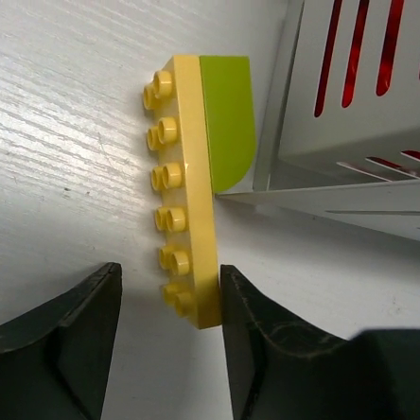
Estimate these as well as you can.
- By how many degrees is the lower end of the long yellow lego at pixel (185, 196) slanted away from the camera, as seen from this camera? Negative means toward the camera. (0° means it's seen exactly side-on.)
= 2
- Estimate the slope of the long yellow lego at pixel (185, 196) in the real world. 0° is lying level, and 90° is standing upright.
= 2°
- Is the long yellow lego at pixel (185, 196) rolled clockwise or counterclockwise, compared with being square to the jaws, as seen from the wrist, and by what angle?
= 5° counterclockwise
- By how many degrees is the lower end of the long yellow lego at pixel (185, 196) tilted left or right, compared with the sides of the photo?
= 4° right
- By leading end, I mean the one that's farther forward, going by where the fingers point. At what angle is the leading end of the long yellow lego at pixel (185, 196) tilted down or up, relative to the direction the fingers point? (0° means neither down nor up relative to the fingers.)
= 46° up
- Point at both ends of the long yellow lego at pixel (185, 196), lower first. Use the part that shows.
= (194, 328) and (176, 55)
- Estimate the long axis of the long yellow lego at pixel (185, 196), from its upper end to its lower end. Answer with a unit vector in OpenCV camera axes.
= (0.06, 1.00, 0.07)
